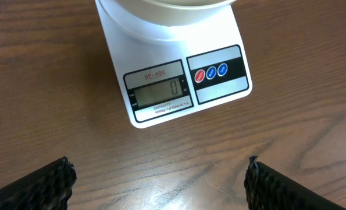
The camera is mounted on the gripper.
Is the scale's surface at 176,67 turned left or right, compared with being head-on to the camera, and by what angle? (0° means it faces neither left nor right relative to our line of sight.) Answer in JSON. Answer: {"direction": "right", "degrees": 13}
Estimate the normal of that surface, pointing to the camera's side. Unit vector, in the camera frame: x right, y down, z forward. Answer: [0.21, 0.02, -0.98]
